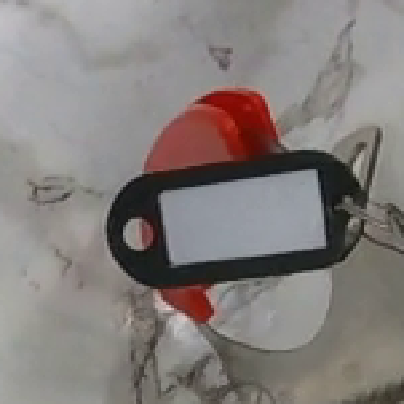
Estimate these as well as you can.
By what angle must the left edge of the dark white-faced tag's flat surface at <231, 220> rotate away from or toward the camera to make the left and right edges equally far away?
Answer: Turn it toward the camera by 15 degrees.
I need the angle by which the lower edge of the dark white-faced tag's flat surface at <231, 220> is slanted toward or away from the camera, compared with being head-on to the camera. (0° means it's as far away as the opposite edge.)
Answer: Away by 5 degrees.
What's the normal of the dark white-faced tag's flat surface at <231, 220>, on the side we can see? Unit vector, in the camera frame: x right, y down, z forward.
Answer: x=-0.28, y=0.07, z=-0.96
